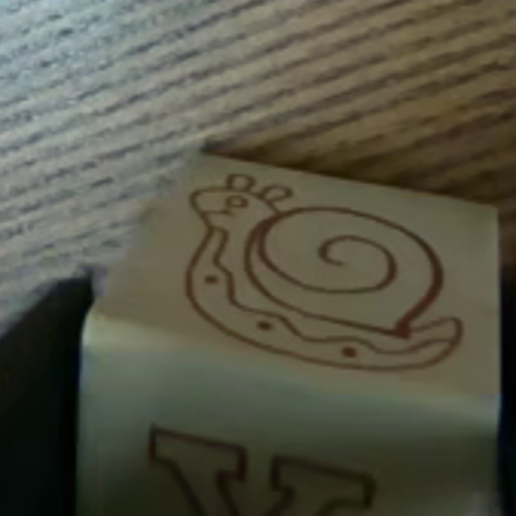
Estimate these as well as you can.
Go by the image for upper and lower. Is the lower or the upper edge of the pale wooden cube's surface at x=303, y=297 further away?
The upper edge.
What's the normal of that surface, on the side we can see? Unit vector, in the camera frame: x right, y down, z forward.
(0.09, -0.83, -0.55)
